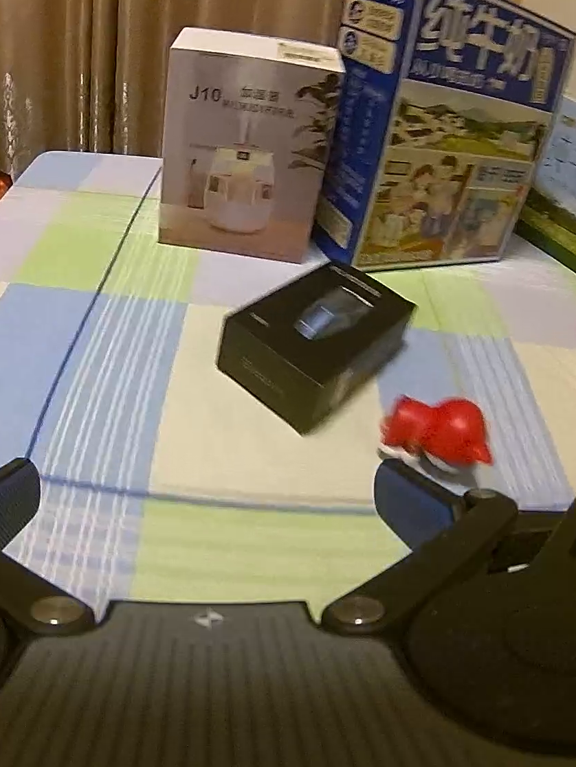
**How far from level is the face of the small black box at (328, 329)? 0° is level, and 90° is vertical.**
2°.

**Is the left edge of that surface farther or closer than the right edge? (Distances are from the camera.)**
Closer.

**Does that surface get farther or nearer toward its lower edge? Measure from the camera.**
Nearer.

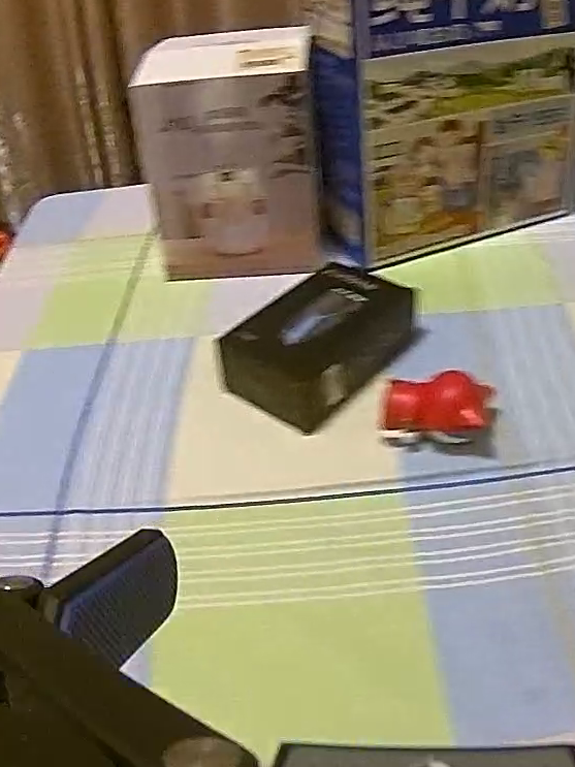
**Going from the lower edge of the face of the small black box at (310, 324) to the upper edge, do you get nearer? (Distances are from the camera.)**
No.

